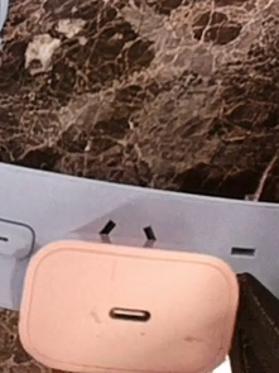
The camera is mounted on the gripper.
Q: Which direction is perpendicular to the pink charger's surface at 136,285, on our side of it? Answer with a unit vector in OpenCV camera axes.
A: (0.11, -0.03, -0.99)
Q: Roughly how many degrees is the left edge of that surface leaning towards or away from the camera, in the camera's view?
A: 6 degrees towards the camera
